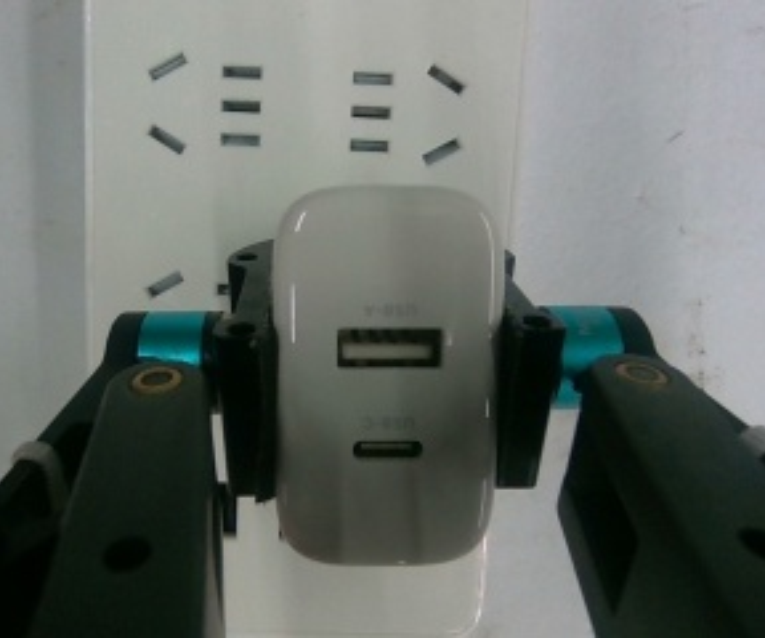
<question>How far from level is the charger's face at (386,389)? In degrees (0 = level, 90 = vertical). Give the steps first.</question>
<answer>Normal (right, down, forward): x=0.11, y=0.09, z=-0.99
Up: x=0.10, y=0.13, z=-0.99
Result: 2°.</answer>
